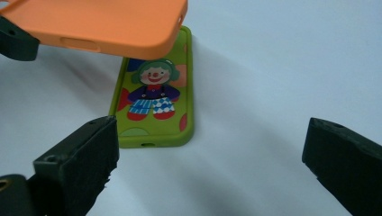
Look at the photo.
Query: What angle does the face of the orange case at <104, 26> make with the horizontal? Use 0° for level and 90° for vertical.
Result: 5°
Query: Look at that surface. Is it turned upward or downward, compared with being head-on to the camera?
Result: Up
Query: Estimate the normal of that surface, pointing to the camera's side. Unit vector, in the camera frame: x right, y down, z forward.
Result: (0.01, -0.58, -0.82)
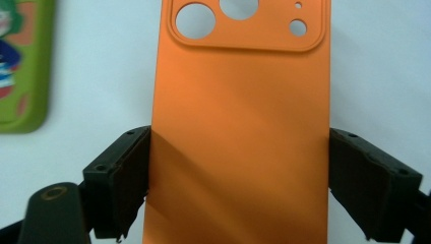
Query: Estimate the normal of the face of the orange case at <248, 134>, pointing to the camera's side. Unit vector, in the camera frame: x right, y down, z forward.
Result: (-0.02, -0.05, -1.00)
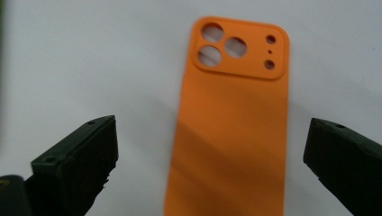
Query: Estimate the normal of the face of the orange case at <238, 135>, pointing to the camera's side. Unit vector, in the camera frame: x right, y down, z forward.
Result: (0.01, -0.17, -0.98)
